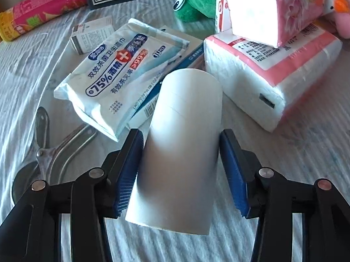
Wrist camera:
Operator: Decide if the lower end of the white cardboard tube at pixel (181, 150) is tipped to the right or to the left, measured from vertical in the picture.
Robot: Left.
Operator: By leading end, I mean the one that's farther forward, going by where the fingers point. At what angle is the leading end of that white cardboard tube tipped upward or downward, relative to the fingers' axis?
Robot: Up by 34°.
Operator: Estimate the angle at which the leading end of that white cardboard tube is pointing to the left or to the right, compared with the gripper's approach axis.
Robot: Right by 10°.
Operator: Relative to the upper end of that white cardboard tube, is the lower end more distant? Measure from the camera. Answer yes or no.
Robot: No.
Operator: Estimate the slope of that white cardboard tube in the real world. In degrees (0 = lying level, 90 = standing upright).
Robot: 2°.
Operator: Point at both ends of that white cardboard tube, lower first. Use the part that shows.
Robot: (167, 230) and (193, 68)
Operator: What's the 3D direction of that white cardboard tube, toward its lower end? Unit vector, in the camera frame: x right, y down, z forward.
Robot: (-0.16, 0.88, -0.44)
